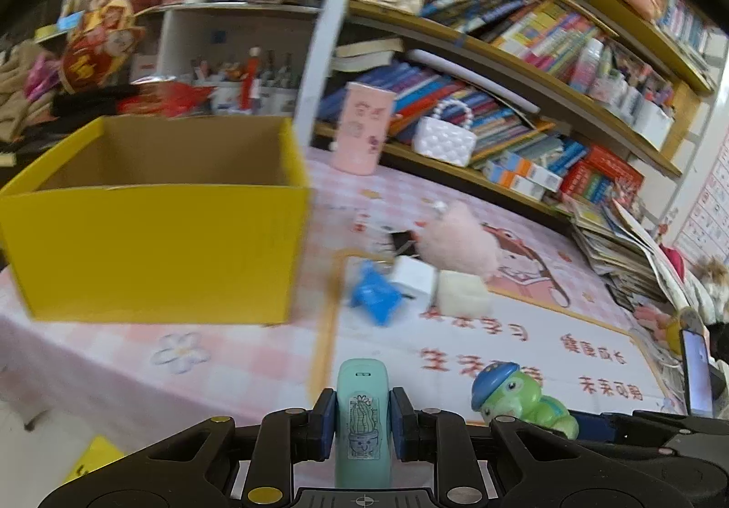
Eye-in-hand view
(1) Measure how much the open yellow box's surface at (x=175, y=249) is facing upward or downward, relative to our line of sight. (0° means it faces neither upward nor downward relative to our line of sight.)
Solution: 35 degrees down.
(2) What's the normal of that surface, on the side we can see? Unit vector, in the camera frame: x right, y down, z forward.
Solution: [0.26, 0.59, -0.77]
